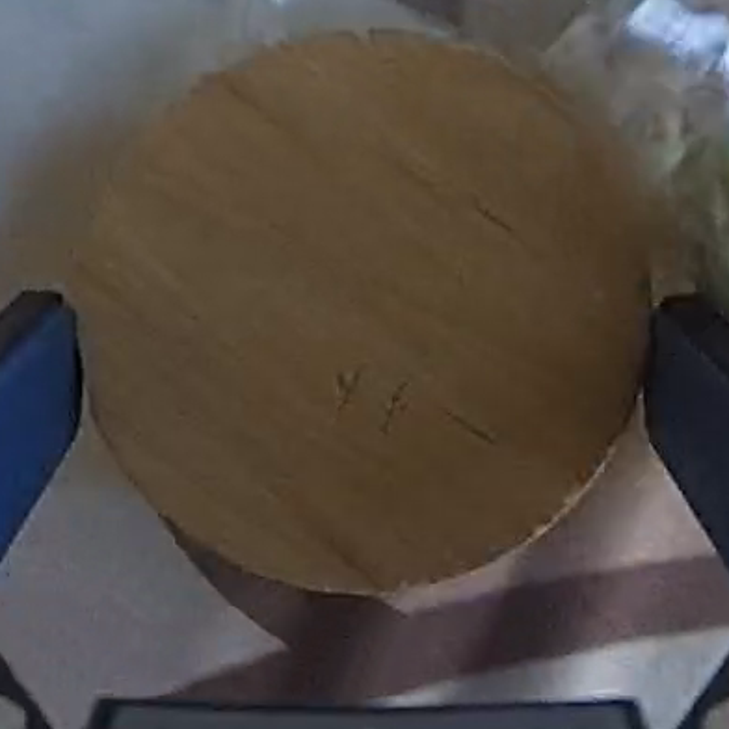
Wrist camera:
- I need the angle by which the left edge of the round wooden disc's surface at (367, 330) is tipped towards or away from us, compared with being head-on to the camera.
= Away by 3°.
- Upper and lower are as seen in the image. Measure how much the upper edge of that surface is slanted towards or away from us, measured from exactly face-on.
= Away by 4°.
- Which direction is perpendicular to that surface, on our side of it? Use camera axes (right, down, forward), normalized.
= (-0.05, -0.05, -1.00)
